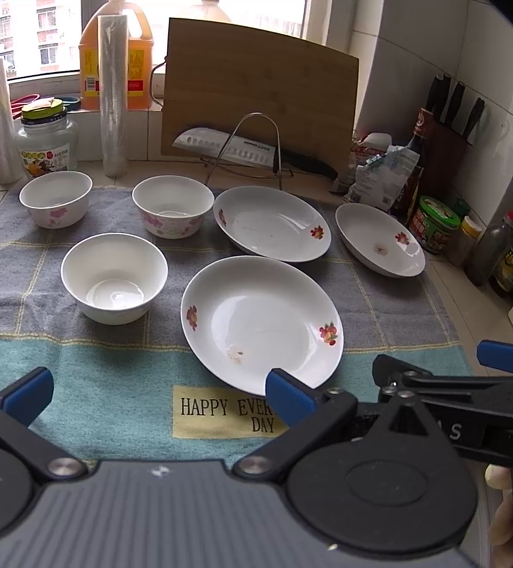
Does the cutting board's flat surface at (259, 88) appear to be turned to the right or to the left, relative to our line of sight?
to the right
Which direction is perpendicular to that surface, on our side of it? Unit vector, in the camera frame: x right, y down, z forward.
(0.25, 0.47, -0.84)
